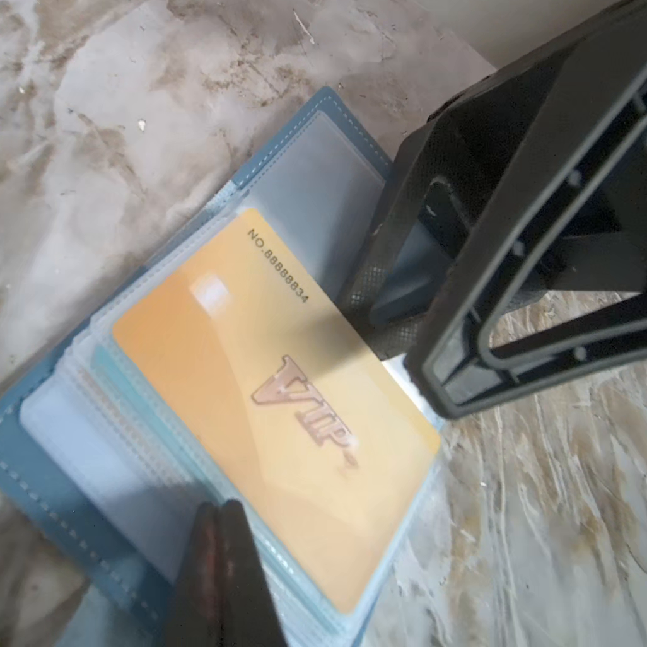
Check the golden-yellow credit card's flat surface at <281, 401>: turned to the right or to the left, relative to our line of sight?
Right

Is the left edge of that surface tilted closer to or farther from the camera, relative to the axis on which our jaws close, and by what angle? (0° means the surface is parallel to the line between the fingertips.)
19° closer

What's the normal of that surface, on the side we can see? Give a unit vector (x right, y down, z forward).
(0.55, -0.24, -0.80)

